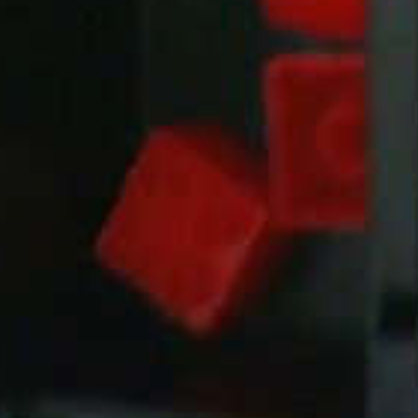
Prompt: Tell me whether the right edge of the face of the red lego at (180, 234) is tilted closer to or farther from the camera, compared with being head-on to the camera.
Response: Closer to the camera.

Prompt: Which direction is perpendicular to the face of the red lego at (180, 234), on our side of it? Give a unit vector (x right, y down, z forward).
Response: (-0.52, 0.05, -0.85)

